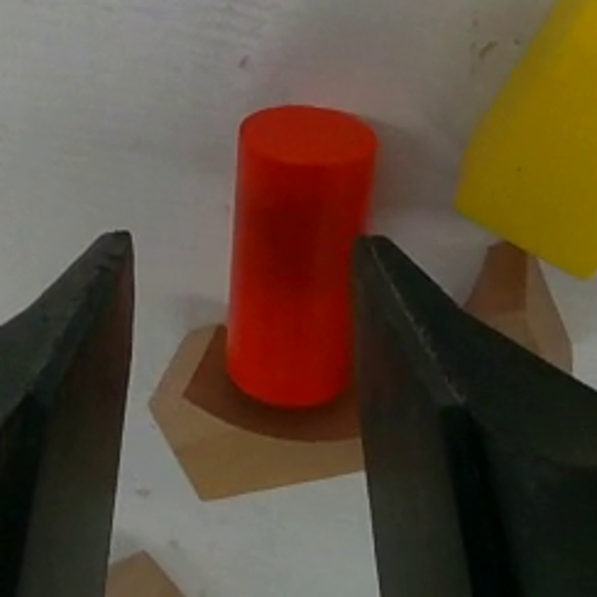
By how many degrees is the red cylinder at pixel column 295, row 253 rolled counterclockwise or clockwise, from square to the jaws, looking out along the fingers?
Clockwise by 5°

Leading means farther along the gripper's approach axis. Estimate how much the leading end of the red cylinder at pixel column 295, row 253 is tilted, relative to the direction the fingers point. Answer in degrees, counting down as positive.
-62

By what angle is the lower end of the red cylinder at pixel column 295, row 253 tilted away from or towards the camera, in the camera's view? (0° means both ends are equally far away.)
Away by 30°

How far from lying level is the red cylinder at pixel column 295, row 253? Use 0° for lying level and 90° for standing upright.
2°

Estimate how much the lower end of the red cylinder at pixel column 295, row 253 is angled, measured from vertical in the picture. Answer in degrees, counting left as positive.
6

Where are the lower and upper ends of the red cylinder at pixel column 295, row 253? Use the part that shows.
column 279, row 406 and column 311, row 106

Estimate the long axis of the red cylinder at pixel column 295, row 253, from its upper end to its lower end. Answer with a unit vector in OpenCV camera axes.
(-0.10, 0.85, 0.53)

